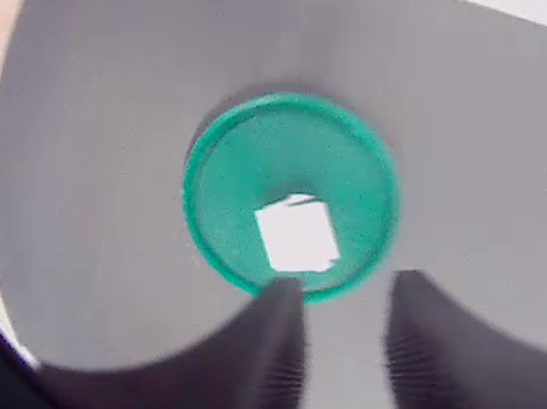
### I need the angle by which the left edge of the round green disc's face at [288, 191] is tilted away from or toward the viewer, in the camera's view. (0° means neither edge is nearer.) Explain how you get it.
Normal (right, down, forward): [-0.15, 0.02, -0.99]
Result: 7° away

